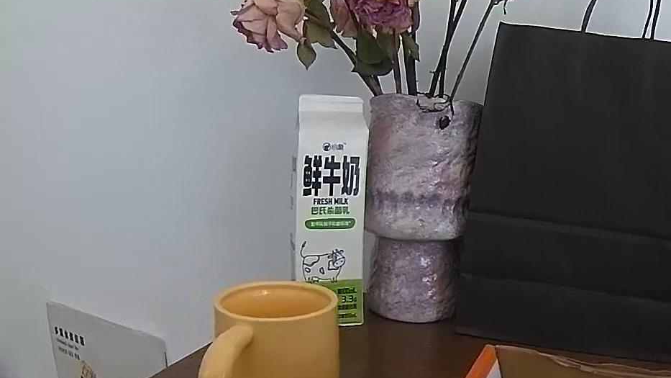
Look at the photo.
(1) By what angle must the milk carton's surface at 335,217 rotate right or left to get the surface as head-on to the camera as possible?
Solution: Turn it left by 10 degrees
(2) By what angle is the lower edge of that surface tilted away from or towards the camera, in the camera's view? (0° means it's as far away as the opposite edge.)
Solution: Away by 8 degrees
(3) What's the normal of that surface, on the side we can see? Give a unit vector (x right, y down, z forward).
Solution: [0.17, 0.08, -0.98]
